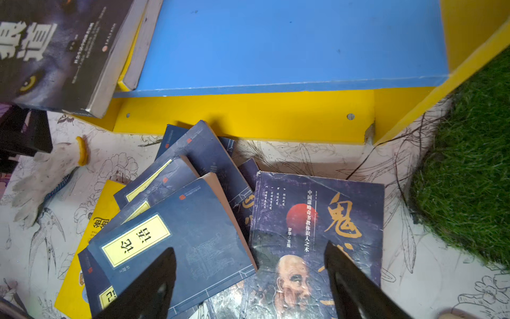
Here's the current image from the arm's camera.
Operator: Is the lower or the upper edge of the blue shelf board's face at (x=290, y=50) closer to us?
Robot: Lower.
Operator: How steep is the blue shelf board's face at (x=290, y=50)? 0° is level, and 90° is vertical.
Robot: 1 deg.
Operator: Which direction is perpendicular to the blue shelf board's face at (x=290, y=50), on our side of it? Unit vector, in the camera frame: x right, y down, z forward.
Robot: x=-0.25, y=-0.24, z=-0.94
